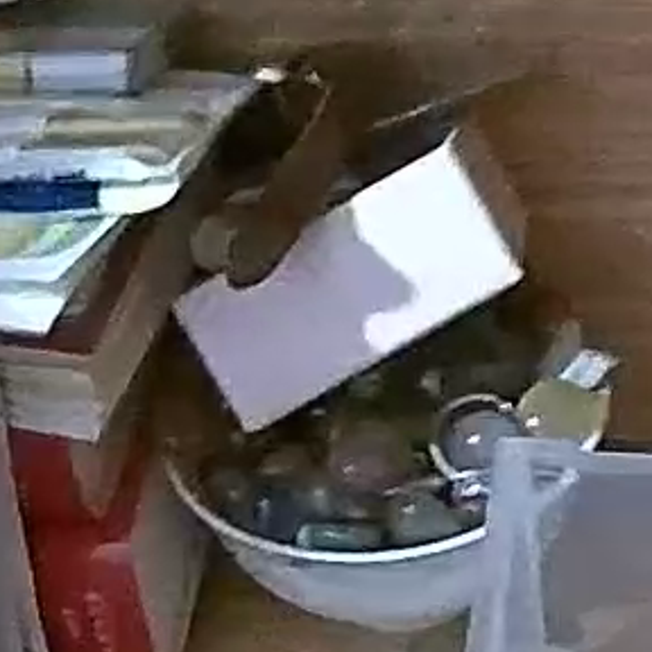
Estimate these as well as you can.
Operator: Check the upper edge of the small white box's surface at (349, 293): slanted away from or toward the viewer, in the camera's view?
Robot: toward the viewer
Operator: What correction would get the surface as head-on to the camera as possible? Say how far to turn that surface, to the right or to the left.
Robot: turn it to the right by 7 deg
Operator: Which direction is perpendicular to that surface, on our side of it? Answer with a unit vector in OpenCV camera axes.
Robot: (-0.13, 0.30, -0.94)
